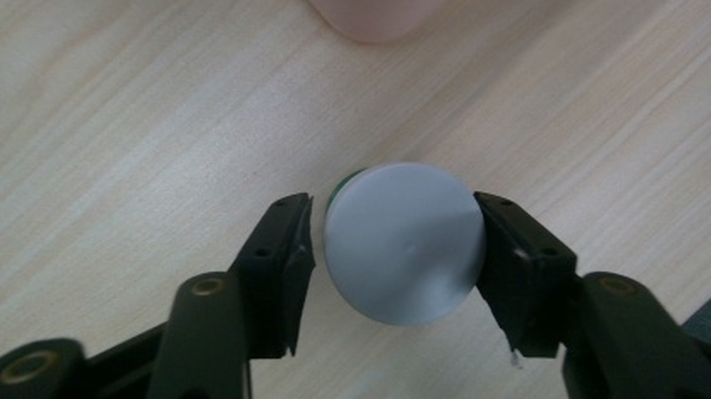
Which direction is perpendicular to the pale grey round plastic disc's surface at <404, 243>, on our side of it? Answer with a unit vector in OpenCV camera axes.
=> [0.05, 0.03, -1.00]
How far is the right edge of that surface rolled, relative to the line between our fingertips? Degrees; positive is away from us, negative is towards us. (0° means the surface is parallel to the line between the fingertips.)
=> 3
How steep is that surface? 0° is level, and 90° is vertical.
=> 4 degrees
